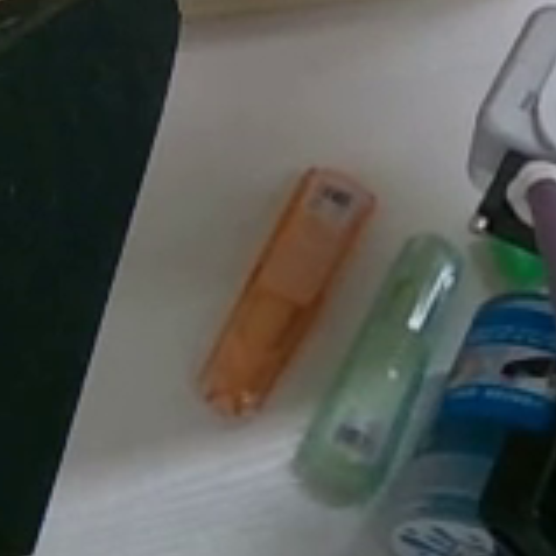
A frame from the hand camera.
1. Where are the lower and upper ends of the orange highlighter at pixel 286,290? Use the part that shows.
223,413 and 345,175
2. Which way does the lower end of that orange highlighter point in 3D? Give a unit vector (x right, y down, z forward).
(-0.42, 0.82, -0.38)
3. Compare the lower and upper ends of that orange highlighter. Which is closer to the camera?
the lower end
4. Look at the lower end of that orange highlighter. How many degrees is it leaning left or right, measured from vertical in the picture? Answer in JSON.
{"direction": "left", "degrees": 27}
